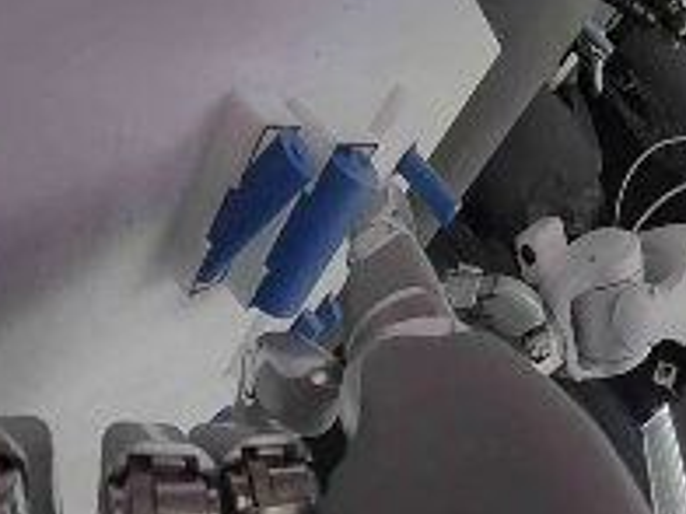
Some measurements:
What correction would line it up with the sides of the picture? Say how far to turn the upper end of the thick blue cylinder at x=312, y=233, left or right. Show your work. Ends: upper x=362, y=152; lower x=263, y=315
Result: turn it left by 31 degrees
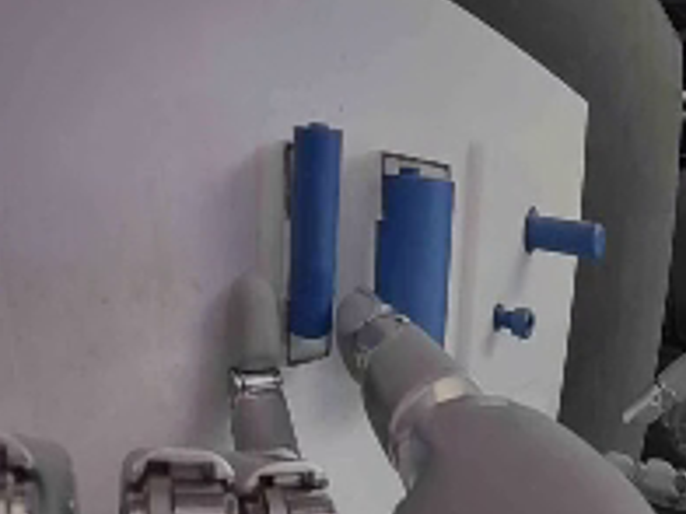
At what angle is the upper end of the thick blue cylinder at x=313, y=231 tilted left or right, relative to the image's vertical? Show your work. Ends: upper x=317, y=124; lower x=309, y=337
Result: right by 2 degrees
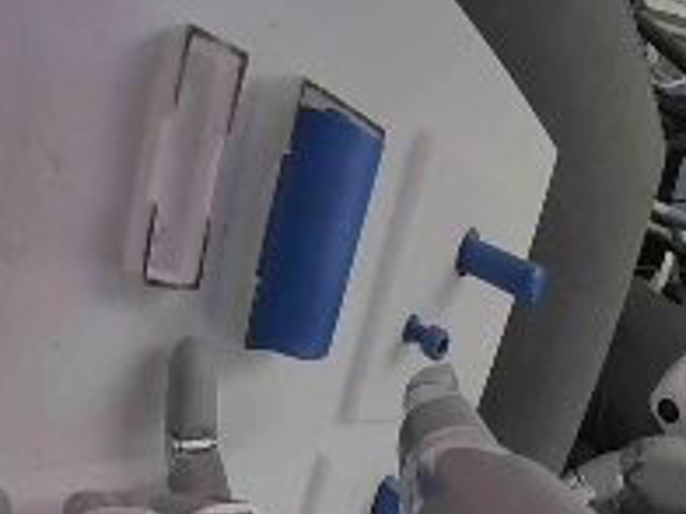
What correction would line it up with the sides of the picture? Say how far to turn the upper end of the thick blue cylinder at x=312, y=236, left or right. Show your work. Ends: upper x=344, y=115; lower x=282, y=356
Result: turn it left by 15 degrees
